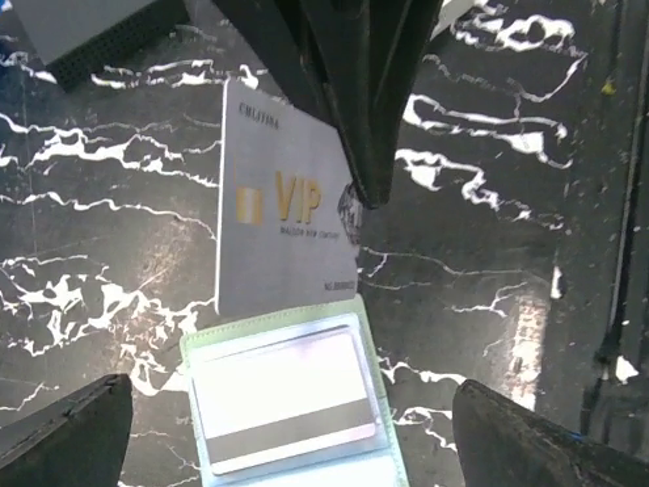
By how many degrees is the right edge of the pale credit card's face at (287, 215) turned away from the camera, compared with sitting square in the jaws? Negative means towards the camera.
62
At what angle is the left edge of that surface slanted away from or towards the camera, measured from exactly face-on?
towards the camera by 61°
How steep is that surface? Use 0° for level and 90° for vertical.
74°
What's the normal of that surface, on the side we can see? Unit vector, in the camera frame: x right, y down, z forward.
(0.90, 0.06, -0.42)
